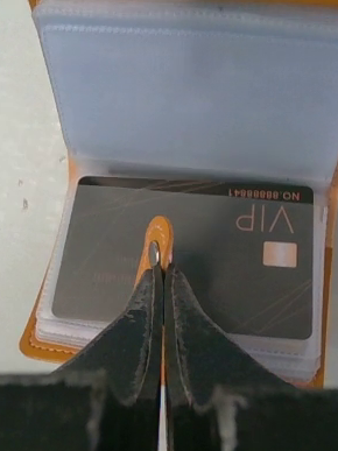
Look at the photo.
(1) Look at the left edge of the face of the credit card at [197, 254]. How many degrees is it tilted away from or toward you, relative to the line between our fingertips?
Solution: away from me by 8 deg
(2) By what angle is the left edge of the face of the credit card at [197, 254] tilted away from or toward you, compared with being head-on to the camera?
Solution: away from me by 4 deg
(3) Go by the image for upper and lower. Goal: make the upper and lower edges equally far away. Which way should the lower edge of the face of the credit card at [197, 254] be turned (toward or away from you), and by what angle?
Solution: turn it away from me by 20 deg
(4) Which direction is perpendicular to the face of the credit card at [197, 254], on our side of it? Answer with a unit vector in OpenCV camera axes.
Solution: [-0.13, -0.39, -0.91]
